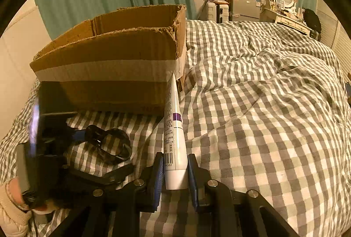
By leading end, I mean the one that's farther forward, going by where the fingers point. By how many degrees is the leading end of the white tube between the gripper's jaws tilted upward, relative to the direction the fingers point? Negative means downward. 50
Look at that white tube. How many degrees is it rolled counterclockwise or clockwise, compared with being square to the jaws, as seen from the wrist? 3 deg CCW
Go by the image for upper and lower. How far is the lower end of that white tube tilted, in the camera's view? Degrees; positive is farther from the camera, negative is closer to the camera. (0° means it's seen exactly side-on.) -26
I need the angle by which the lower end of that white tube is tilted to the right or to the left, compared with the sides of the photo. 2 deg right
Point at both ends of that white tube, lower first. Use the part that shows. (176,189) and (171,73)
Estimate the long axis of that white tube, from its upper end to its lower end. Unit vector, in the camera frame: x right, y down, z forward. [0.04, 0.89, -0.45]
